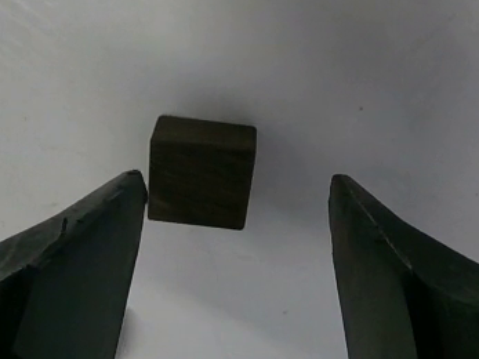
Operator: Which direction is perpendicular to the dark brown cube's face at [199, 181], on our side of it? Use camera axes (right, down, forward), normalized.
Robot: (-0.04, 0.56, -0.83)
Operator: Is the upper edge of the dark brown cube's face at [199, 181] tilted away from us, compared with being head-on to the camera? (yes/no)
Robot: No.
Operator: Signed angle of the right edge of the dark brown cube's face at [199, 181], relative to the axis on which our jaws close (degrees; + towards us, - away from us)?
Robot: 0
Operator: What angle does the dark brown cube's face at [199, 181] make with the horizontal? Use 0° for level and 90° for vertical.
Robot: 2 degrees.
